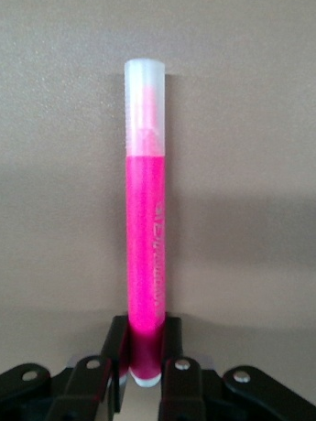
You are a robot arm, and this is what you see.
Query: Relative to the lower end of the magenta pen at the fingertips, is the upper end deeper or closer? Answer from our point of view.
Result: closer
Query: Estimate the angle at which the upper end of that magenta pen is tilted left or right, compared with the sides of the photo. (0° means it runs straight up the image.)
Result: 0 deg
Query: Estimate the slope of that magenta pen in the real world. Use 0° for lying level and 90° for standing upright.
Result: 2 deg
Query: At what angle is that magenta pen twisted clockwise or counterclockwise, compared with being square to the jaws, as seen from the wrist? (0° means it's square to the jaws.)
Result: 1 deg clockwise
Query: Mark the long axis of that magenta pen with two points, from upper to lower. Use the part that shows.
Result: x=145, y=58 and x=145, y=386
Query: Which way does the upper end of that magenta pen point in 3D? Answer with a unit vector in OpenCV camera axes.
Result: (0.00, -0.99, -0.13)
